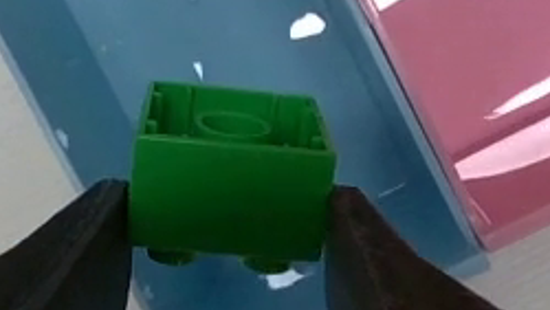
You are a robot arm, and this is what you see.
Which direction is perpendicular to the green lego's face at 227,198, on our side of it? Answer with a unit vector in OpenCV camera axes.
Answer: [0.02, 0.36, -0.93]
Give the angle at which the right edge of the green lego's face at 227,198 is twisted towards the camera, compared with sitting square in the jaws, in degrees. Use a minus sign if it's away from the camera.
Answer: -1
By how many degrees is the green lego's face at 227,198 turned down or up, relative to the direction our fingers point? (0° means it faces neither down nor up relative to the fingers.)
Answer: up by 33°
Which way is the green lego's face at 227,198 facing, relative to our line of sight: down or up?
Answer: down
